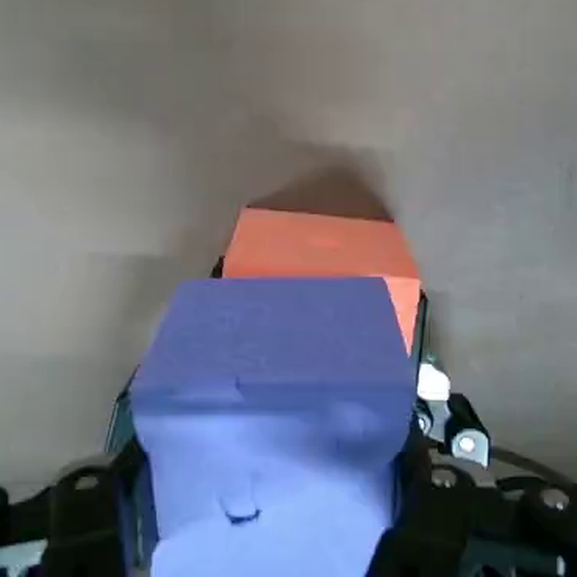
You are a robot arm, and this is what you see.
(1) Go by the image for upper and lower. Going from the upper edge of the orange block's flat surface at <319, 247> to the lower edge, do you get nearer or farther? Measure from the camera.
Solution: nearer
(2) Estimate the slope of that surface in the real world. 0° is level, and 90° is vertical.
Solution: 89°
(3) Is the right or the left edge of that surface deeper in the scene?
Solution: the right edge
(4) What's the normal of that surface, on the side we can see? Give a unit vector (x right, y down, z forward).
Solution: [0.08, -0.91, -0.41]
